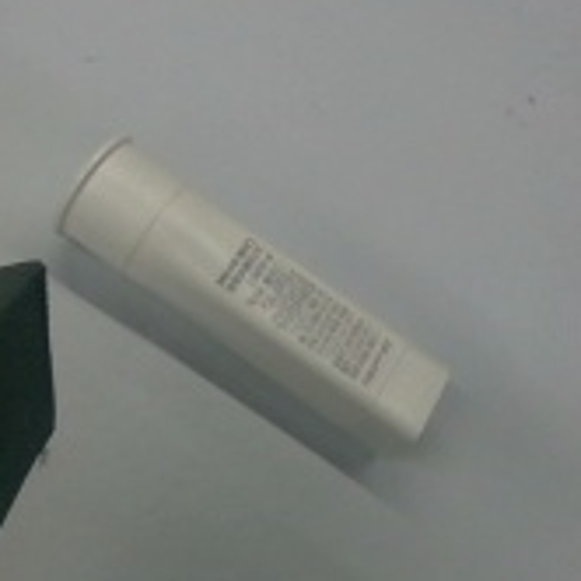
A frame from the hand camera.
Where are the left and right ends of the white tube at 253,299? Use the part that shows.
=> 80,177 and 428,422
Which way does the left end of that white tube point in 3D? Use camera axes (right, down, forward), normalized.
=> [-0.81, -0.57, -0.08]
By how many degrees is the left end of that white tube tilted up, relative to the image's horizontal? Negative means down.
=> 35
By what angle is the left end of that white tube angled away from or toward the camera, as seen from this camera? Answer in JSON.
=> {"direction": "toward", "degrees": 3}
